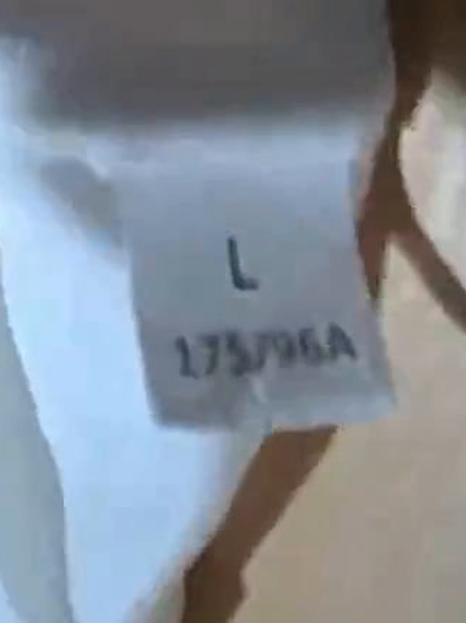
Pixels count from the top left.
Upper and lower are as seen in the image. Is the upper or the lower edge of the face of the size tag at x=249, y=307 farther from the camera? the upper edge
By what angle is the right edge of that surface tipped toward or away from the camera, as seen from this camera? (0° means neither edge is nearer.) away from the camera by 14°
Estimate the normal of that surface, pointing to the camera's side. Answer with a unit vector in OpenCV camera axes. x=0.22, y=-0.16, z=-0.96
